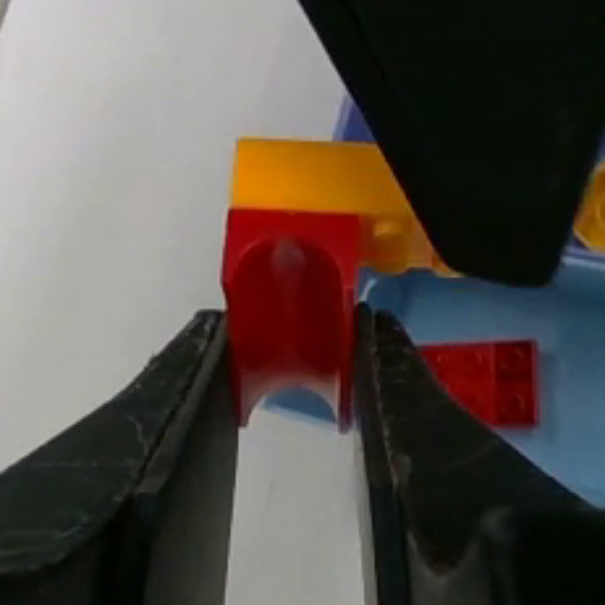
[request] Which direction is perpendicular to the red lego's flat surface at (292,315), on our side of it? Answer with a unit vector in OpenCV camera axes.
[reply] [-0.01, 0.59, -0.81]
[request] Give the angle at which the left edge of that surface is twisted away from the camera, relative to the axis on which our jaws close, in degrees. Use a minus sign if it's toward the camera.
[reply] -1
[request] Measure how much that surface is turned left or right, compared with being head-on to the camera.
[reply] Left by 1°
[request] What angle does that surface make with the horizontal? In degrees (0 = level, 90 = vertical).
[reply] 55°
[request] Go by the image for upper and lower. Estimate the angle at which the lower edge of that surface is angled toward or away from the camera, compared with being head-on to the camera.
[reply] Away from the camera by 37°
